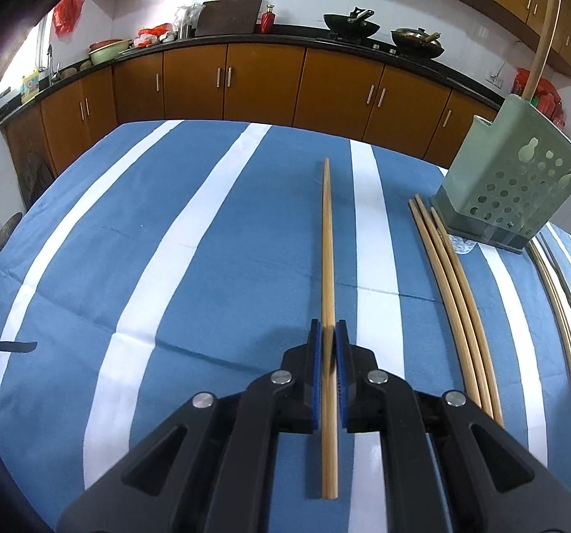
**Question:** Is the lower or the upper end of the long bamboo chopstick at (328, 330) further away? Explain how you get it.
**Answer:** Ends: upper (326, 158); lower (330, 499)
Axis, lower to upper (right, down, forward): (0.10, -0.78, 0.62)
Result: Upper

